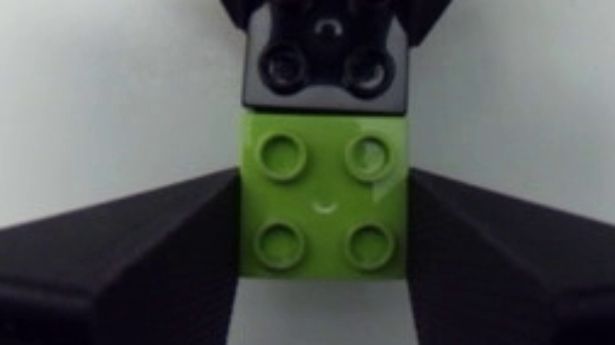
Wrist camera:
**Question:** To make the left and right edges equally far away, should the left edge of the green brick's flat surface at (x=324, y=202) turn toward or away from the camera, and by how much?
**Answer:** turn it away from the camera by 4°

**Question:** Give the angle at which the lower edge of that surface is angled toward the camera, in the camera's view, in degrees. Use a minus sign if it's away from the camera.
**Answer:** -3

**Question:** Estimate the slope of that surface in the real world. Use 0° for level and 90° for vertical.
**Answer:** 1°

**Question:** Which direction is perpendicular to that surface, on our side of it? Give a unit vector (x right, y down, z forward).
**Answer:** (0.04, 0.00, -1.00)

